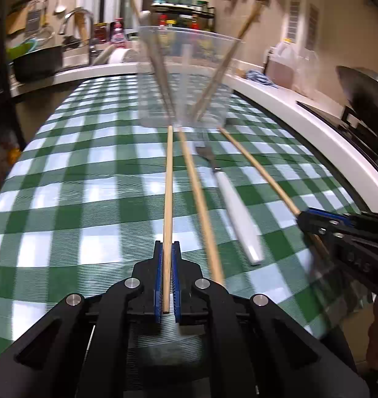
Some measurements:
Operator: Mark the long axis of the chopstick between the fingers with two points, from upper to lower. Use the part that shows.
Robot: (170, 125) and (165, 313)
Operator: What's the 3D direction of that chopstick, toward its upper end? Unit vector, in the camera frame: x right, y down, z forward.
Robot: (-0.06, -0.70, 0.71)
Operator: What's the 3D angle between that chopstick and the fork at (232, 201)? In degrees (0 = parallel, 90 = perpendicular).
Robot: 8°
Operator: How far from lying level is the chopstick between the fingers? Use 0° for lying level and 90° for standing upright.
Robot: 2°
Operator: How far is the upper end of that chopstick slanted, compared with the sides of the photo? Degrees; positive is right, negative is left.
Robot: 1
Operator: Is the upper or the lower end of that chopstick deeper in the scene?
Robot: upper
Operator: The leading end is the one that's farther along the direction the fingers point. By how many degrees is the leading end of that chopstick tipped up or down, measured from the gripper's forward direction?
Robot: up by 29°
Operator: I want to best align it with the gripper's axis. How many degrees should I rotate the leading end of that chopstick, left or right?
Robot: turn it left by 2°
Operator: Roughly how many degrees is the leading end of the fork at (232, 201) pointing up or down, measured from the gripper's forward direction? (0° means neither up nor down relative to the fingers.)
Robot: up by 29°
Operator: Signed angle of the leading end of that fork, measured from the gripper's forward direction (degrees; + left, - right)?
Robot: 7
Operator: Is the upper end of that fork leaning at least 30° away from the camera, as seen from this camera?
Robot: yes
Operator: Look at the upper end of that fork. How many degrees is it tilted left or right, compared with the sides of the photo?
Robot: left by 26°
